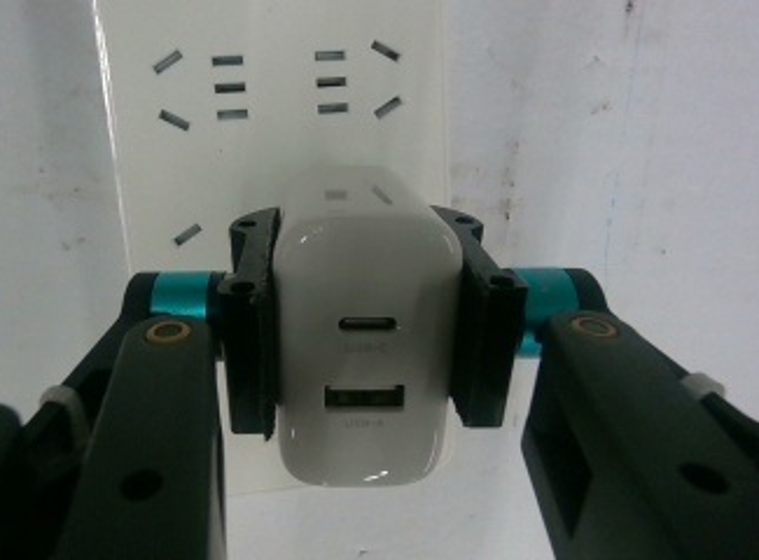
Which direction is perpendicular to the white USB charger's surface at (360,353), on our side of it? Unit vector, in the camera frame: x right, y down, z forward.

[0.13, 0.29, -0.95]

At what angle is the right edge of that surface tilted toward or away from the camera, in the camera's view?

6° away

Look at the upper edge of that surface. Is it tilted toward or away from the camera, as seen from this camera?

Toward

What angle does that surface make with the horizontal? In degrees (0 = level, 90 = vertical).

10°

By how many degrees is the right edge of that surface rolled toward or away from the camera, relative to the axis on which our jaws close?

0°

